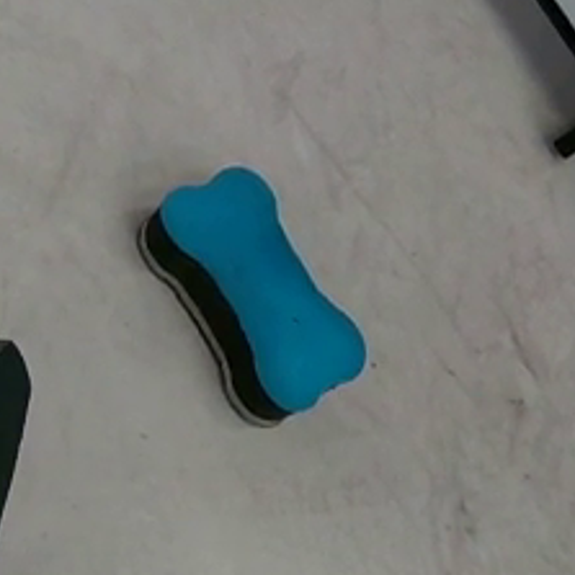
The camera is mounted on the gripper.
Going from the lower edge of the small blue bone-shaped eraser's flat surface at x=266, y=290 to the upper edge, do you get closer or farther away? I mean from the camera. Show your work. Normal (right, down, forward): [0.42, -0.35, -0.83]
Result: farther away
